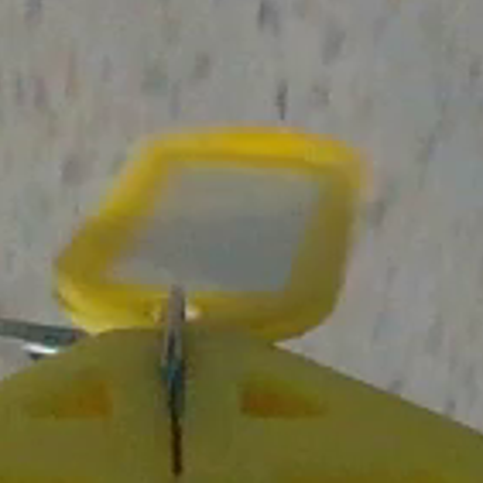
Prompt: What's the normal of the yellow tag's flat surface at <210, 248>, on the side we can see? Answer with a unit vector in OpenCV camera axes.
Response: [0.02, -0.86, -0.51]

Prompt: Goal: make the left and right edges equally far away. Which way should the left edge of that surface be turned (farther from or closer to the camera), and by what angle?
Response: turn it farther from the camera by 1 deg

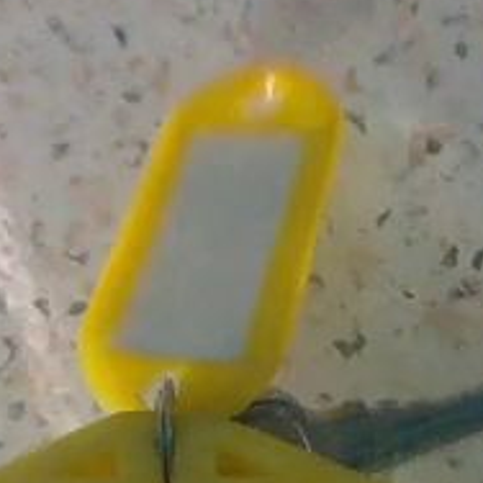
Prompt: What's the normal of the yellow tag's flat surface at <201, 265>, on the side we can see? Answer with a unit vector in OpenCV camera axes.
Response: [-0.13, -0.54, -0.83]

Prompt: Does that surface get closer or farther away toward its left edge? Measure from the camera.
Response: farther away

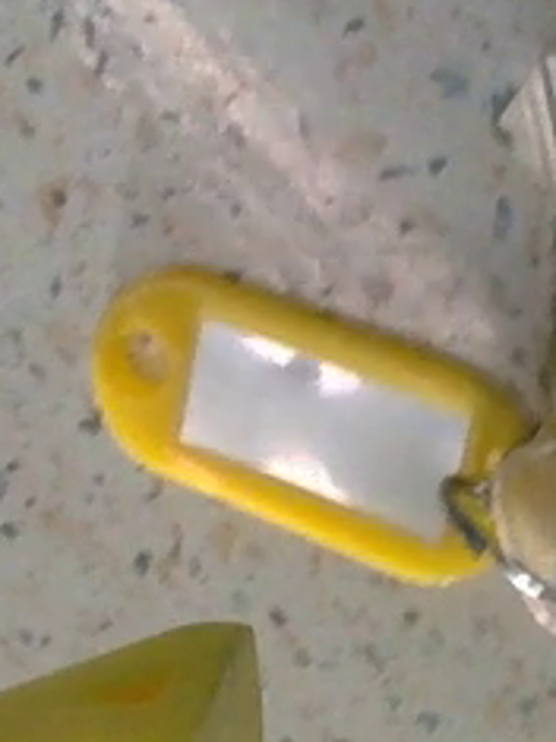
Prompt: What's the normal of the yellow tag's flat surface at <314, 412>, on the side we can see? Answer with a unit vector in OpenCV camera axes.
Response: [-0.47, 0.34, -0.81]

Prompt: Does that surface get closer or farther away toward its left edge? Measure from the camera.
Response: farther away

